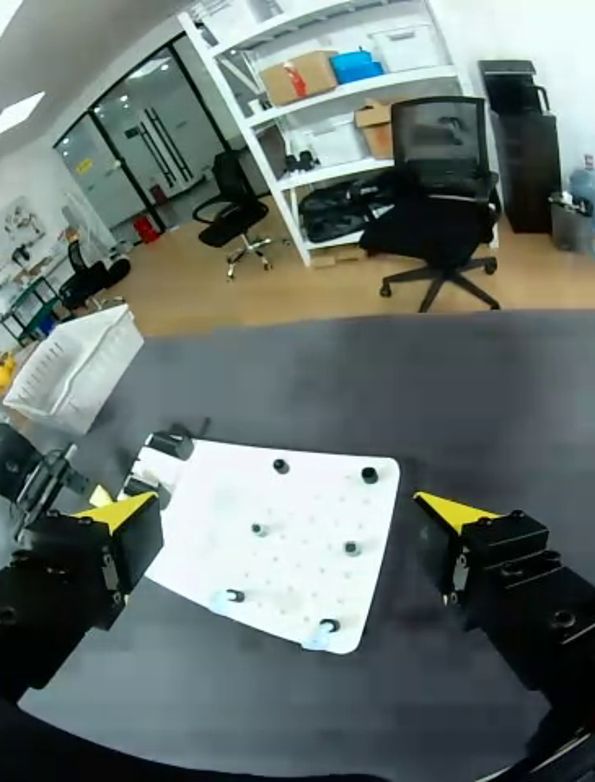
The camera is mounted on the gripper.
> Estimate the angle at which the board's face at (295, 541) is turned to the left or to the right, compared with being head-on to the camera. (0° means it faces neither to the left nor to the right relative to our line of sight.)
22° left
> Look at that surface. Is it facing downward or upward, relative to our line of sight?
up
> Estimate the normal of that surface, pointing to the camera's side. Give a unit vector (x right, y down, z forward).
(-0.36, -0.61, -0.71)
